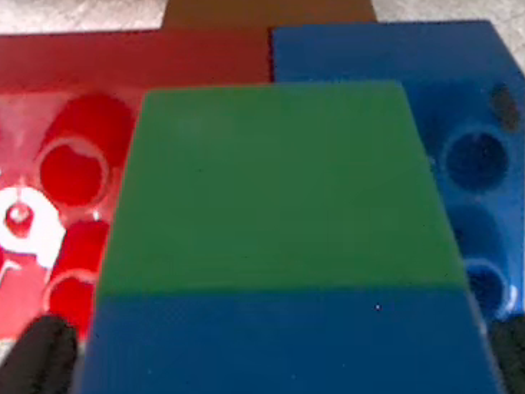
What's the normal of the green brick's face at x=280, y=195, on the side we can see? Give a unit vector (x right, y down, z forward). [0.01, -0.84, -0.54]
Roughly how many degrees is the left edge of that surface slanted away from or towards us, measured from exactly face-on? Towards us by 1 deg
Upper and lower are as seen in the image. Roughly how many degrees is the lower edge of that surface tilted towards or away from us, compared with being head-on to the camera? Towards us by 57 deg
